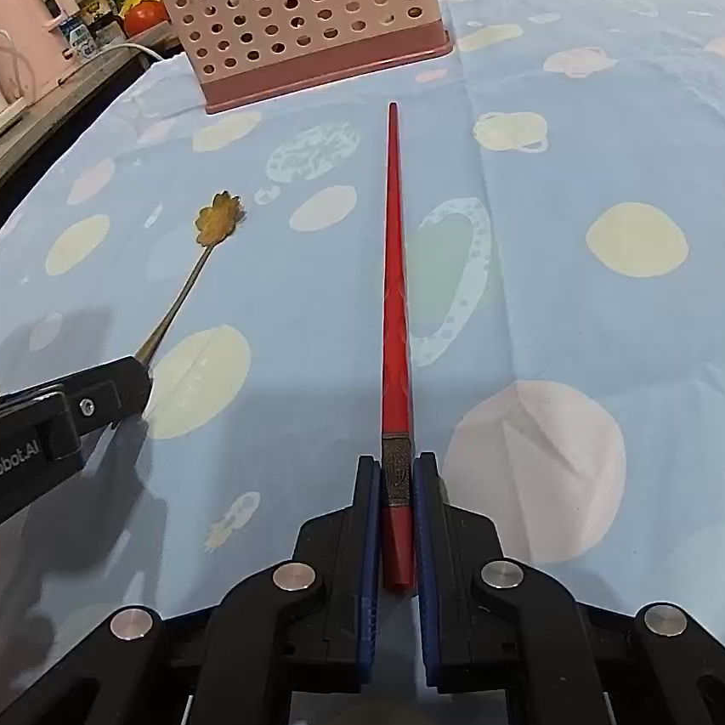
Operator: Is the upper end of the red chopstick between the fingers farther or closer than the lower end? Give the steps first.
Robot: Ends: upper [392, 102]; lower [399, 594]
Axis, lower to upper (right, down, forward): (0.03, -0.77, 0.64)
Result: Farther.
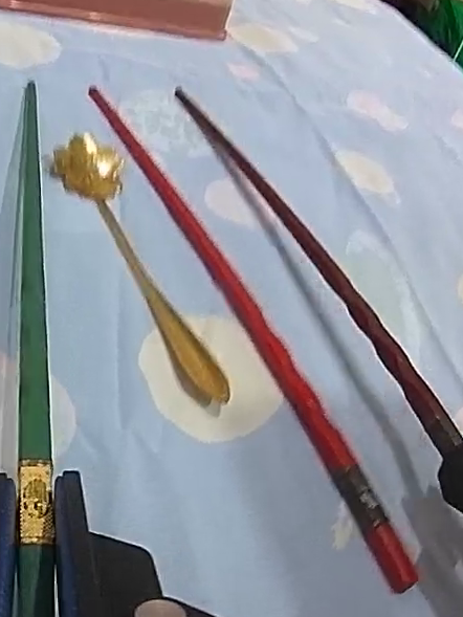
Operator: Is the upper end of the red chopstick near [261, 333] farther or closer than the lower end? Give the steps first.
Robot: Ends: upper [89, 88]; lower [408, 590]
Axis, lower to upper (right, down, forward): (-0.48, -0.74, 0.47)
Result: Farther.
